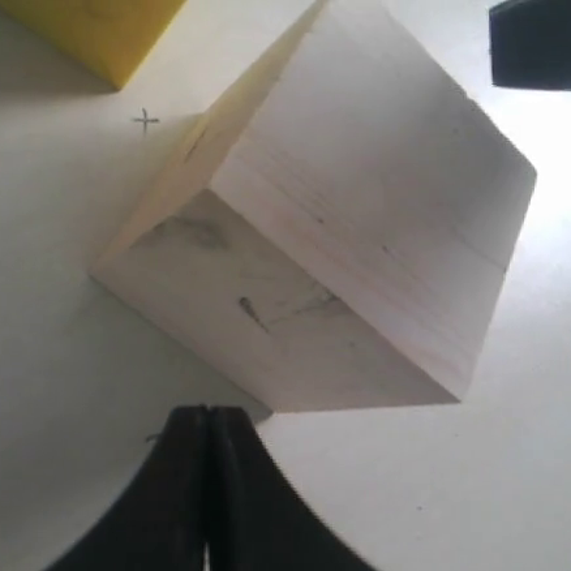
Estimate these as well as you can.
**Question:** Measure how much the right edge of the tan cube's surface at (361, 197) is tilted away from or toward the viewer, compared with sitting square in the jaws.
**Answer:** Away from the viewer by 28°.

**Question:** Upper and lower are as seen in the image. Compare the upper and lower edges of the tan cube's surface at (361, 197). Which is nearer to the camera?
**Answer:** The lower edge.

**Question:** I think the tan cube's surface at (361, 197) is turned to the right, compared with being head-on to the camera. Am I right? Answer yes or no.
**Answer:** Yes.

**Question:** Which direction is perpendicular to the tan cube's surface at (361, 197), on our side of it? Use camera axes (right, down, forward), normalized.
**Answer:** [0.56, -0.21, -0.80]

